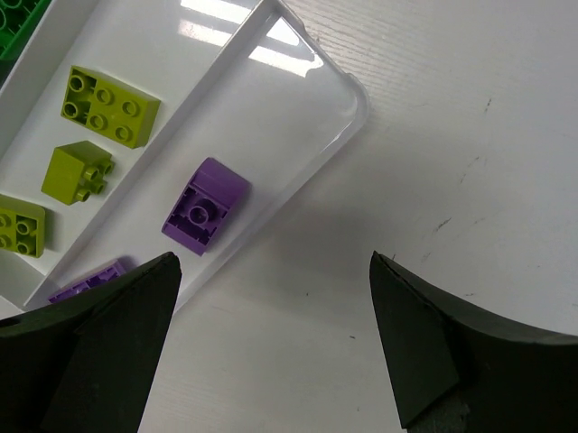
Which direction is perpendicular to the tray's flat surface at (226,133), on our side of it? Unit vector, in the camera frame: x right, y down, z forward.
(-0.07, 0.33, -0.94)

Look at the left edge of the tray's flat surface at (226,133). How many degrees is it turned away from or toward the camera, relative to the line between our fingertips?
4° away.

